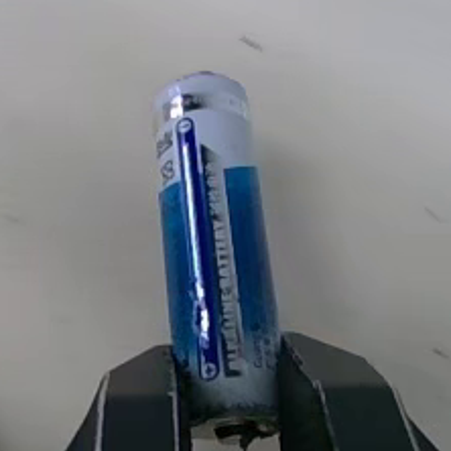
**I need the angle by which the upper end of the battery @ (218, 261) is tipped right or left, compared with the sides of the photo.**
left by 7 deg

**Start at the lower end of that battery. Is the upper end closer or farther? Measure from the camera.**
farther

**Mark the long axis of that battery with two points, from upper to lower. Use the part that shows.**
(196, 73) and (239, 444)

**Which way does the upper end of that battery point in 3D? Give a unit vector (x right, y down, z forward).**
x=-0.11, y=-0.83, z=0.54

